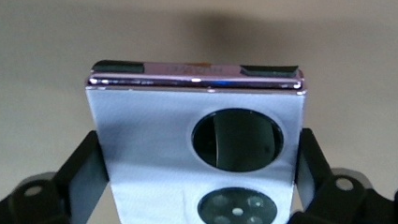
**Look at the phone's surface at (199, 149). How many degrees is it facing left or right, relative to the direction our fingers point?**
left by 5 degrees

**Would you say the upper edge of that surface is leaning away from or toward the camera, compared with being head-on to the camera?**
toward

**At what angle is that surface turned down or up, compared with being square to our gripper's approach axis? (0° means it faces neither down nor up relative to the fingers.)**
down by 21 degrees

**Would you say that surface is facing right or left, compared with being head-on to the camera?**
left

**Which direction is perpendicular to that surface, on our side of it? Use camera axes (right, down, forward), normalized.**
(-0.13, 0.68, -0.72)

